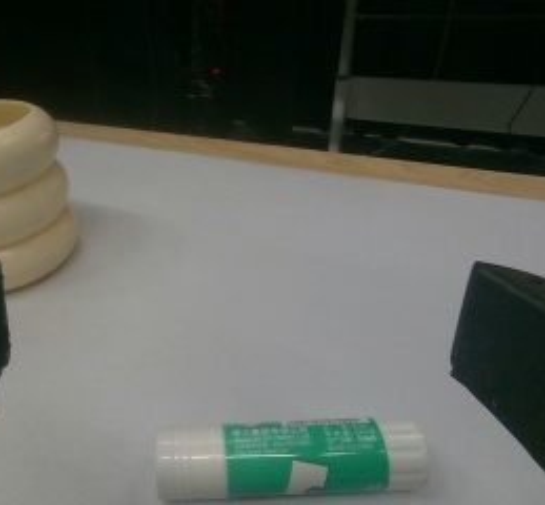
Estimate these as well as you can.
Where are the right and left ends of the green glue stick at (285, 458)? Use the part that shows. (428, 456) and (156, 459)
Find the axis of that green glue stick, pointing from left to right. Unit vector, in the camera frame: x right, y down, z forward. [0.99, -0.04, 0.14]
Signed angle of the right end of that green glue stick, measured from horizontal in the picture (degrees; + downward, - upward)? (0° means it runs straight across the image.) -1
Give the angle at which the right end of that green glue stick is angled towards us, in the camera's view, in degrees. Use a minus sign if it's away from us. -8
